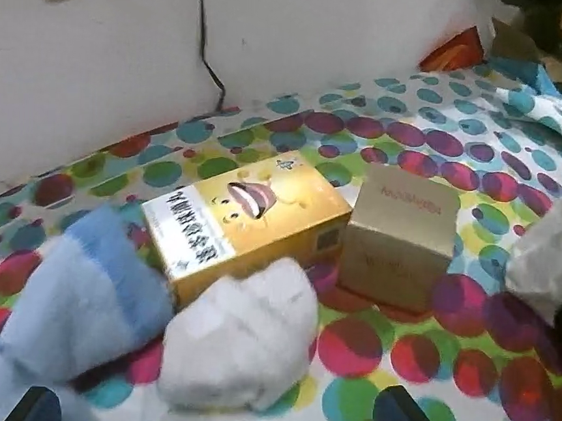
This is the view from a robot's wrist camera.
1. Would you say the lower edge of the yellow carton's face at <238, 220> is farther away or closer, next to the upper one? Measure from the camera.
Closer
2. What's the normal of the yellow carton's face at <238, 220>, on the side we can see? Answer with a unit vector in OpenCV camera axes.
x=0.02, y=-0.71, z=-0.70
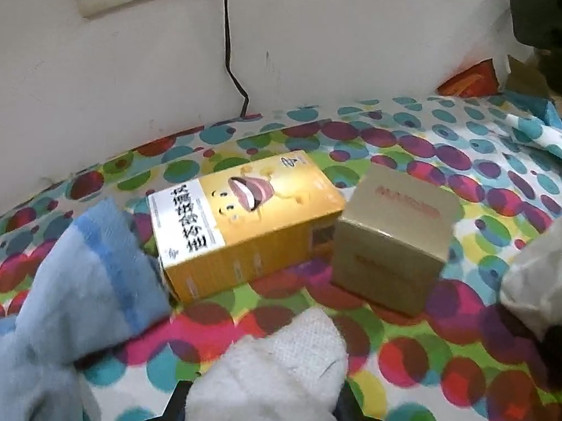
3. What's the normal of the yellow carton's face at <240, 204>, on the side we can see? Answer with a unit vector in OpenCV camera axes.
x=-0.02, y=-0.72, z=-0.70
